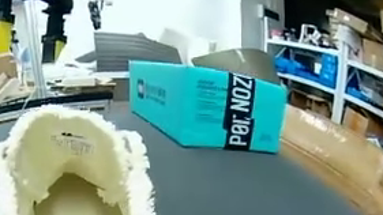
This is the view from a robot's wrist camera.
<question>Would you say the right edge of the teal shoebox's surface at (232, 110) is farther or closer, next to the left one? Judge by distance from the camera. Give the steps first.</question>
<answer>Normal (right, down, forward): x=0.45, y=0.15, z=-0.88
Result: Farther</answer>
